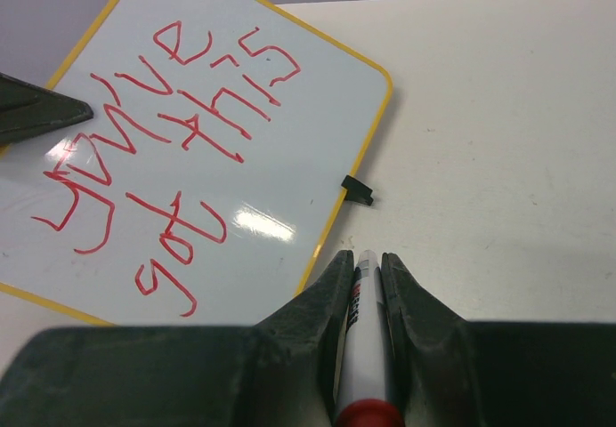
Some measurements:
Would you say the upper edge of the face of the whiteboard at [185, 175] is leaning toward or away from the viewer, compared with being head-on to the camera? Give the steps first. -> Normal (right, down, forward): x=0.07, y=-0.16, z=-0.98
Result: Away
